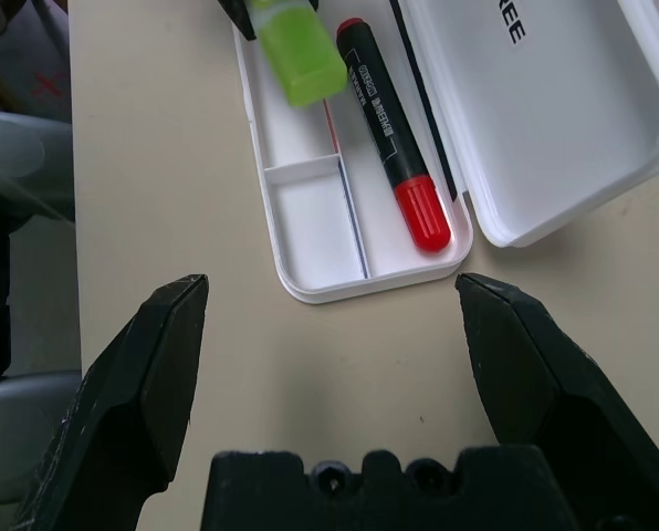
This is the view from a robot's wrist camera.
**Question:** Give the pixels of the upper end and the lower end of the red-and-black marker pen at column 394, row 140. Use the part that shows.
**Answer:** column 346, row 21 and column 439, row 251

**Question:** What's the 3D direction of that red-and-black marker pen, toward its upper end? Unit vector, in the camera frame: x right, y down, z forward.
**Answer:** (-0.30, -0.93, 0.22)

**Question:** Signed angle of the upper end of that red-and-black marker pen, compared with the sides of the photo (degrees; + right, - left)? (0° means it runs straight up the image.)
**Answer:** -22

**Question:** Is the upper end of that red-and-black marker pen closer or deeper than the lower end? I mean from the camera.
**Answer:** deeper

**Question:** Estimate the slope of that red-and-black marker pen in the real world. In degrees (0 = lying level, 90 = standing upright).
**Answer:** 2°

